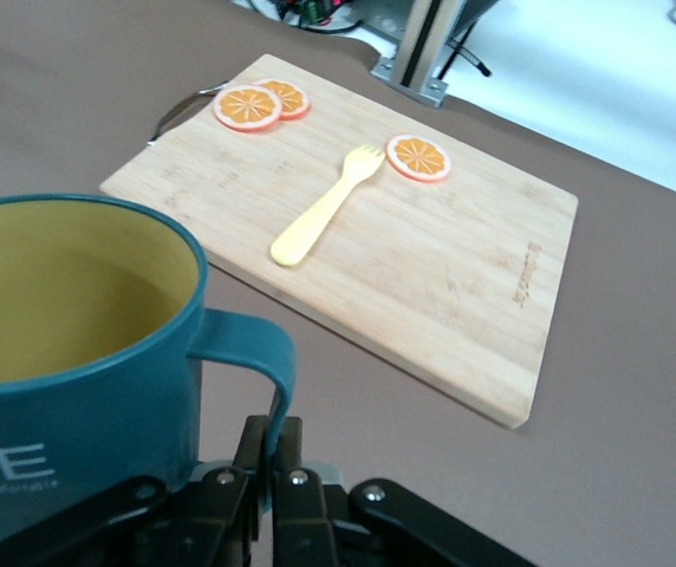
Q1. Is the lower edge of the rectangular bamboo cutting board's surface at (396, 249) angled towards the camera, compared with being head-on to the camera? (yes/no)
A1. Yes.

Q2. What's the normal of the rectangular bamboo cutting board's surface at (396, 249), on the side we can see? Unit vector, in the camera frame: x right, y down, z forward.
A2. (0.22, -0.55, -0.81)

